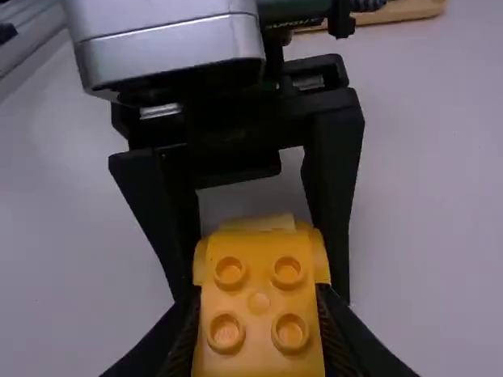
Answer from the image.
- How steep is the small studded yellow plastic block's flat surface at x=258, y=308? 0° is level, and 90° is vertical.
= 8°
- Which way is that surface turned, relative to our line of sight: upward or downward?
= up
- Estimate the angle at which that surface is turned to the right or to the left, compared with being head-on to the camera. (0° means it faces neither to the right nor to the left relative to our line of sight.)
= left by 2°
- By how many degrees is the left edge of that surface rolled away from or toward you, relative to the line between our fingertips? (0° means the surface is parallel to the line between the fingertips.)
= away by 1°
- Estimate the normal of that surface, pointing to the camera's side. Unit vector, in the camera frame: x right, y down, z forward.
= [-0.05, -0.60, -0.80]
